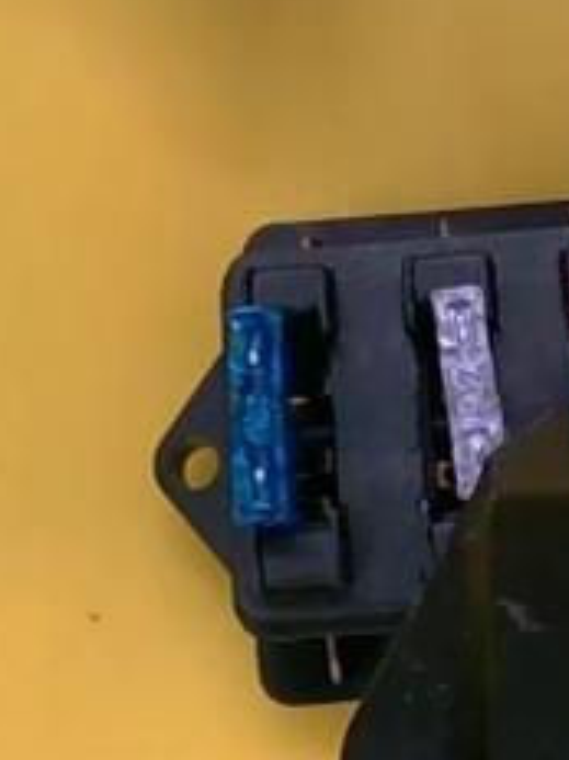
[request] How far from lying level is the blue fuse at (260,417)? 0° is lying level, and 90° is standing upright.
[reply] 3 degrees
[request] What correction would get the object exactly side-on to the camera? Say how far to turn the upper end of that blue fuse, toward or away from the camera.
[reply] Turn it 6 degrees toward the camera
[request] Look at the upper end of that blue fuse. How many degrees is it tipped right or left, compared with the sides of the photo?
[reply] 4 degrees left
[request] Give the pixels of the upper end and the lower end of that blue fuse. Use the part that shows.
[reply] (253,306) and (268,530)
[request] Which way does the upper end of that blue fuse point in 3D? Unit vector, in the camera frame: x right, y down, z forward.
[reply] x=-0.07, y=-0.99, z=0.14
